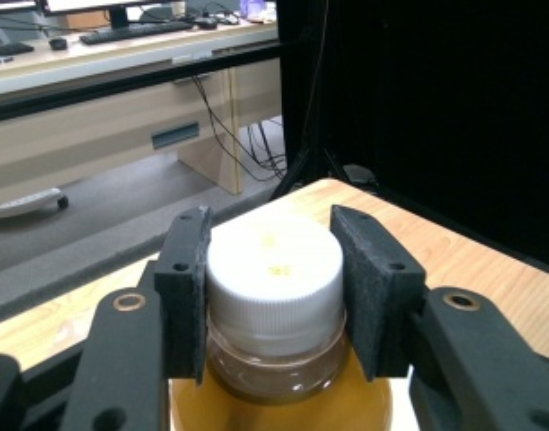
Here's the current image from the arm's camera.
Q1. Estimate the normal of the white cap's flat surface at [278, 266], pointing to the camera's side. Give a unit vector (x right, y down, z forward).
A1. (0.04, -0.84, -0.54)

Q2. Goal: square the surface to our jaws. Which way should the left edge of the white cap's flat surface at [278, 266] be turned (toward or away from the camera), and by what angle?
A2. Turn it 2° toward the camera

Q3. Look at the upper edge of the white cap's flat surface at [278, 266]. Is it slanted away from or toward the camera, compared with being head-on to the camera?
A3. Away from the camera

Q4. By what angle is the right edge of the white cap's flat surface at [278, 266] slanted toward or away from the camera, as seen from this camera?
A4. 4° away from the camera

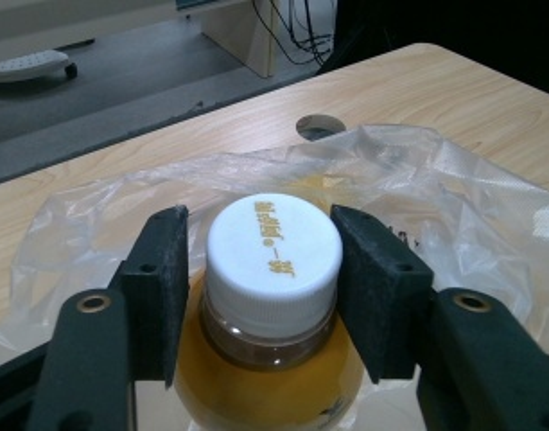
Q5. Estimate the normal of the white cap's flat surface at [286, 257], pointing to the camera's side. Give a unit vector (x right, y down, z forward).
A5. (0.15, -0.71, -0.68)

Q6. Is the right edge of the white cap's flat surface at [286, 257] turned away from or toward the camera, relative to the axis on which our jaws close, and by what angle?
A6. 3° away from the camera

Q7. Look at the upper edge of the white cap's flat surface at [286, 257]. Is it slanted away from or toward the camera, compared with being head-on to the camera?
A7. Away from the camera

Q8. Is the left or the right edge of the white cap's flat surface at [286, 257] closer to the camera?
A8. The left edge

